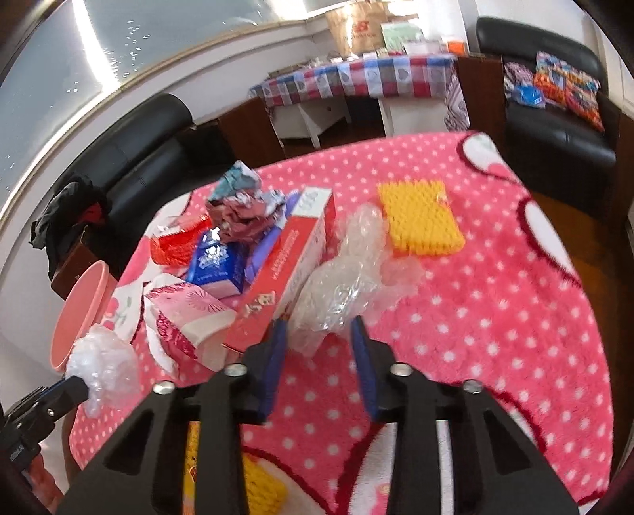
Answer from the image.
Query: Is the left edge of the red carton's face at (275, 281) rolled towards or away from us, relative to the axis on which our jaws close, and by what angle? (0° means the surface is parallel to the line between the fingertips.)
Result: 14° away
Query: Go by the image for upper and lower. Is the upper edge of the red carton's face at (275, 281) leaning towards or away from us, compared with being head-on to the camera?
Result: Away
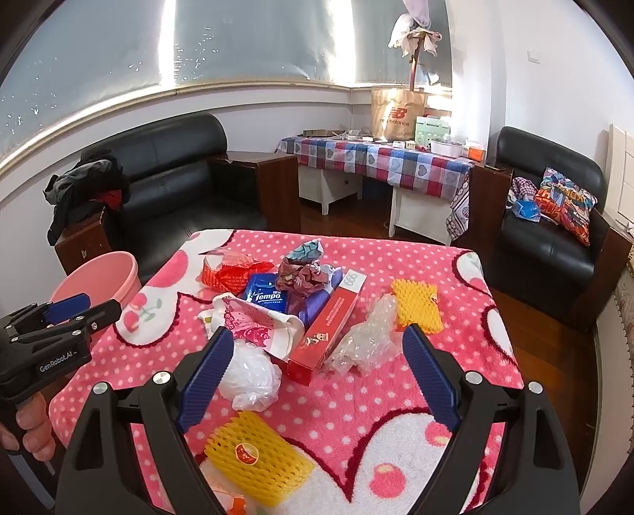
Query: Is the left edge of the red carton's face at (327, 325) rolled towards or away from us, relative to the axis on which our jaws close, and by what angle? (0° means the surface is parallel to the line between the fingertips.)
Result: 2° towards
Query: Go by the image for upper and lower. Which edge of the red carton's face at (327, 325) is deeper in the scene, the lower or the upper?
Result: Upper
